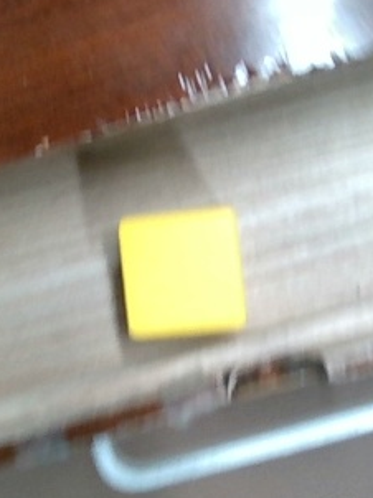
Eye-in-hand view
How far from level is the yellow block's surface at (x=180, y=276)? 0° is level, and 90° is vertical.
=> 1°
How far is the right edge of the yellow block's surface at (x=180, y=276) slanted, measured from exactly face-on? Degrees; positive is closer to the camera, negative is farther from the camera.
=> 2
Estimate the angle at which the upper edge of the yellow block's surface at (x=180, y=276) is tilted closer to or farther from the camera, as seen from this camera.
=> 1° farther
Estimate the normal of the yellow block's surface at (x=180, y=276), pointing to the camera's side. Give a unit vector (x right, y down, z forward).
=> [-0.03, -0.06, -1.00]
